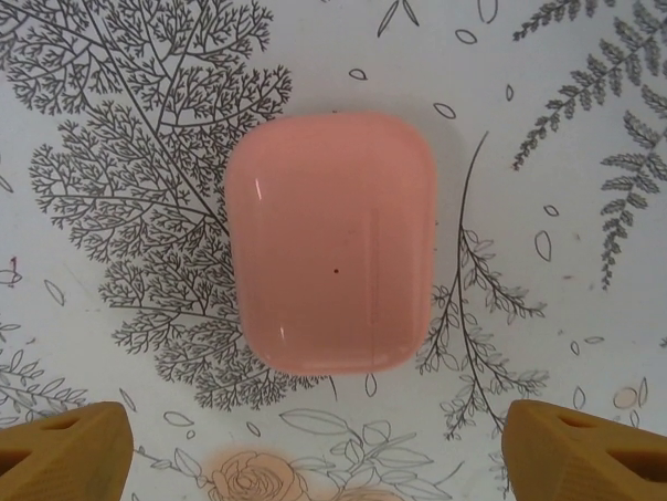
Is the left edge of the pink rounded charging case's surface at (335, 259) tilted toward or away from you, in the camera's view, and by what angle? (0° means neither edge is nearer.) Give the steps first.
Normal (right, down, forward): (0.04, 0.25, -0.97)
Result: Toward me by 2°
